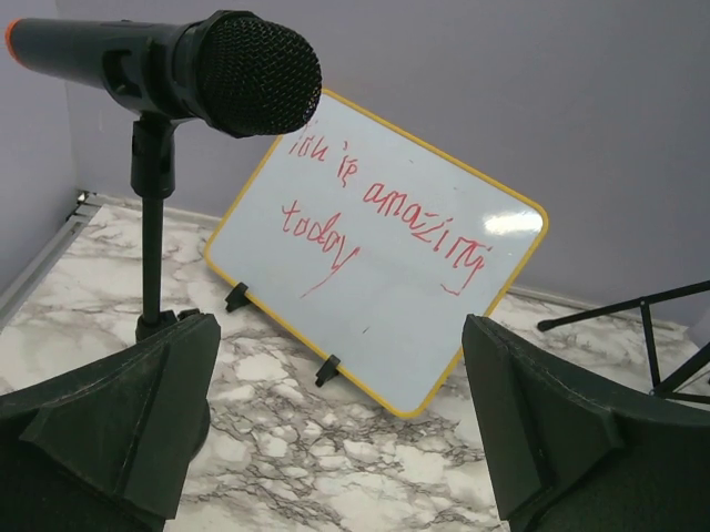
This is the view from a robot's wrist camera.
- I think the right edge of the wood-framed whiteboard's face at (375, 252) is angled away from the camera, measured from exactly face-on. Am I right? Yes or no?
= no
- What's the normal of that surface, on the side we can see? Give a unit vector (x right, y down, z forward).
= [-0.28, -0.17, -0.95]
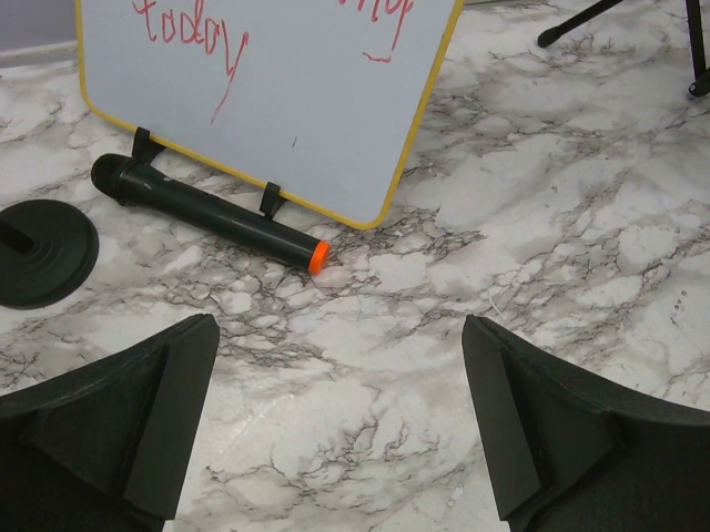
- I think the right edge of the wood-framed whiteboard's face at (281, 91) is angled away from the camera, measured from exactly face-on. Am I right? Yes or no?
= no
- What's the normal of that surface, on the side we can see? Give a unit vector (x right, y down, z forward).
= [-0.33, 0.44, -0.84]
